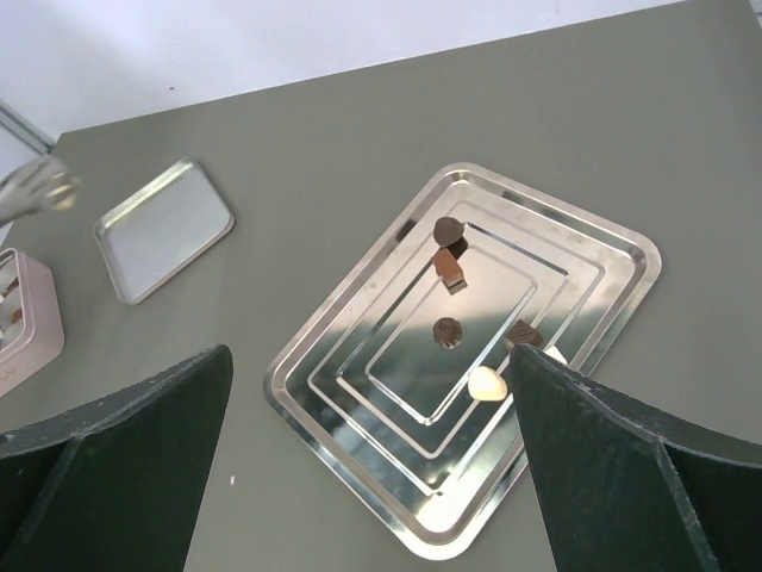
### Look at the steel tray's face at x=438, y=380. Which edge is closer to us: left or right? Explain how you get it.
Normal (right, down, forward): [-0.30, -0.47, -0.83]
Result: Right.

